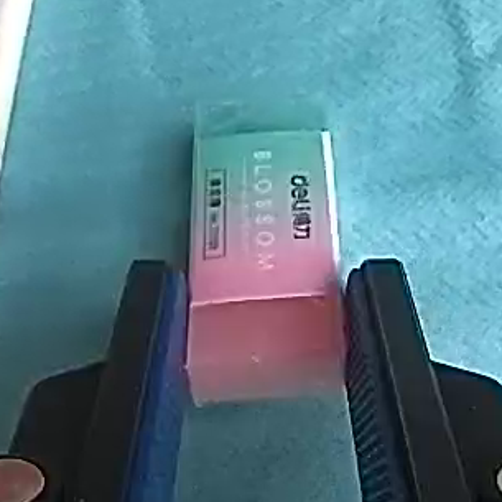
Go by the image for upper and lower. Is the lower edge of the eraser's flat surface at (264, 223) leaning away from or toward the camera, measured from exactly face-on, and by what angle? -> 46 deg toward
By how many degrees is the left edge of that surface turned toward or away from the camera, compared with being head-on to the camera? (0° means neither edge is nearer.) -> 6 deg away
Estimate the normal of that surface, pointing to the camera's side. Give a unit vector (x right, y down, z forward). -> x=-0.08, y=-0.70, z=-0.71
